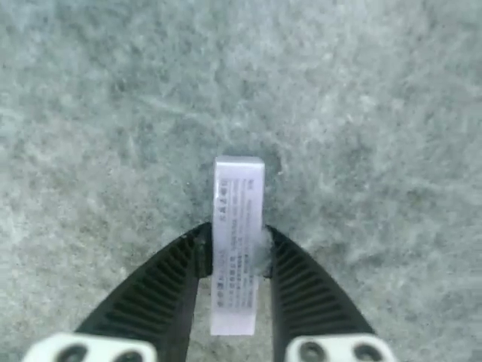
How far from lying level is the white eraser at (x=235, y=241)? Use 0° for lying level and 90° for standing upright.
0 degrees
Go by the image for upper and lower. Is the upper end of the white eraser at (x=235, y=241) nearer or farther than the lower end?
nearer
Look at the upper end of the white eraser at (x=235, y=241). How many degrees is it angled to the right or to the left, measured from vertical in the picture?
3 degrees to the right
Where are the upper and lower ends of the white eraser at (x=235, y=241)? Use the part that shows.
(x=240, y=156) and (x=230, y=335)
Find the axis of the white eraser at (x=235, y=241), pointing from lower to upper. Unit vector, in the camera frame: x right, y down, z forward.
x=0.05, y=-0.94, z=-0.32
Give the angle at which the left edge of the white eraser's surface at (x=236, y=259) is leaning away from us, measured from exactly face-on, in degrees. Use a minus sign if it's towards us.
3
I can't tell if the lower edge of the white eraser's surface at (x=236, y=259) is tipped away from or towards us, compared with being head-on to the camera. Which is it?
away from us
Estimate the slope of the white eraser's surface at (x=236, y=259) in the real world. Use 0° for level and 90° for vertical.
1 degree
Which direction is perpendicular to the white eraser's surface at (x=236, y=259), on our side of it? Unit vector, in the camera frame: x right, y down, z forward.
x=-0.04, y=0.31, z=-0.95
